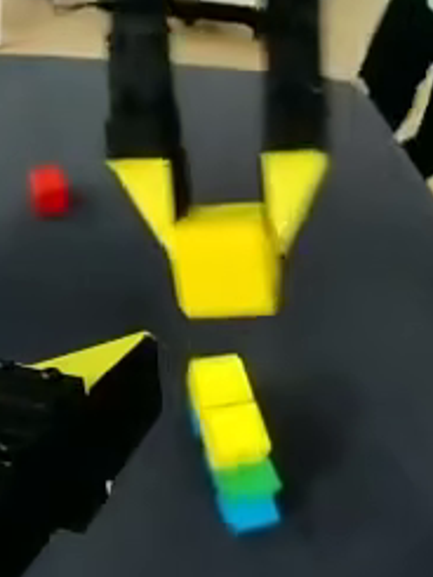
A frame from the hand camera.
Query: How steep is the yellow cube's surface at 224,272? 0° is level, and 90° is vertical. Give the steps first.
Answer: Normal (right, down, forward): x=-0.15, y=0.44, z=-0.88
Up: x=0.15, y=-0.58, z=-0.80
Result: 65 degrees
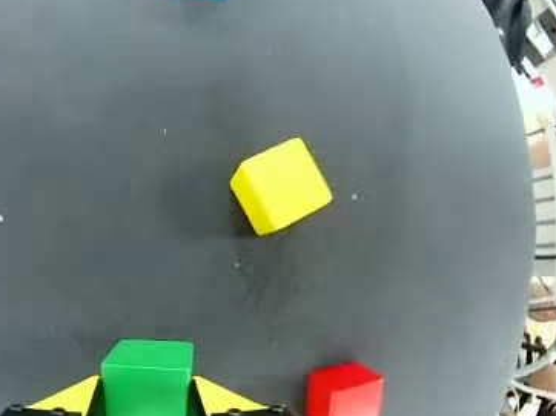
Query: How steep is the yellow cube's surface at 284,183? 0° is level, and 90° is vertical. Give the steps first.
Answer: Normal (right, down, forward): x=0.31, y=-0.15, z=-0.94
Up: x=0.31, y=-0.16, z=-0.94
Result: 1 degree
